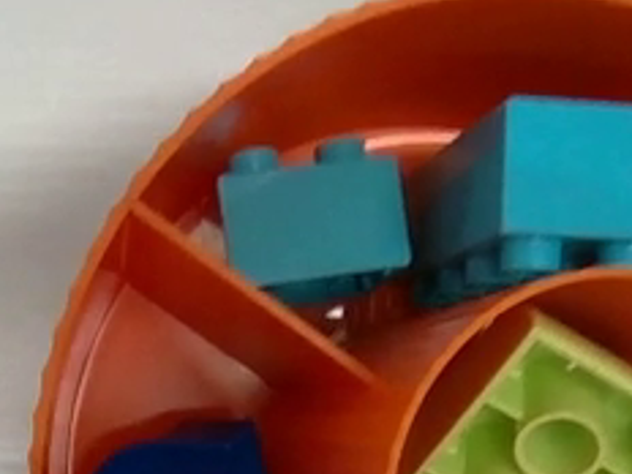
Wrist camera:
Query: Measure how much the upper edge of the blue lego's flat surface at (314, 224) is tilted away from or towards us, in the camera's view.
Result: away by 19°
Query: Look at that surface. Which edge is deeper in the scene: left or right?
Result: right
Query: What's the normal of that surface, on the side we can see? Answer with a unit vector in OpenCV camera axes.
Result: [0.26, -0.31, -0.92]
